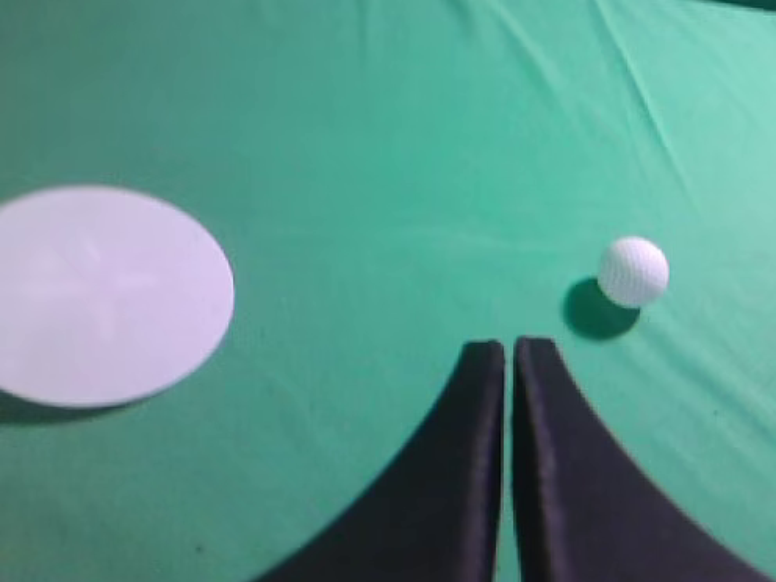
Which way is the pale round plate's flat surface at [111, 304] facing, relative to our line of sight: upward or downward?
upward
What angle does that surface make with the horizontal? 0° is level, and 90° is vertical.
6°
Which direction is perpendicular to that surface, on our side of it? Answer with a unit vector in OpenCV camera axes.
[0.27, -0.58, -0.77]
